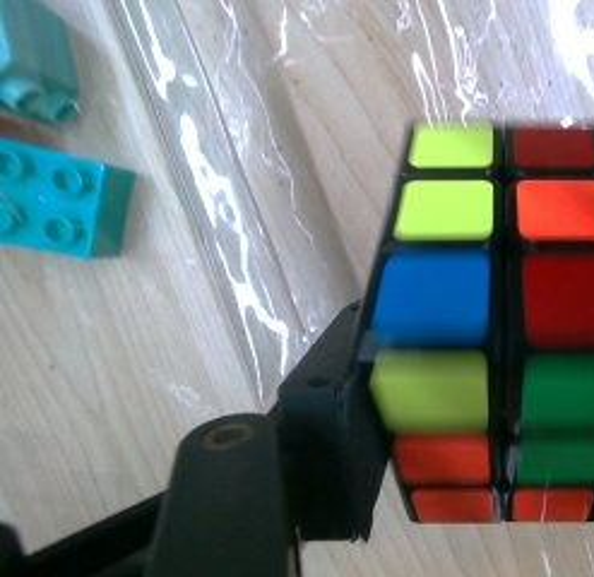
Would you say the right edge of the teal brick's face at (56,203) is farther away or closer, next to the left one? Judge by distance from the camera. Closer
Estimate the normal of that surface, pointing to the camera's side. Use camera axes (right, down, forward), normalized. [-0.15, 0.18, -0.97]
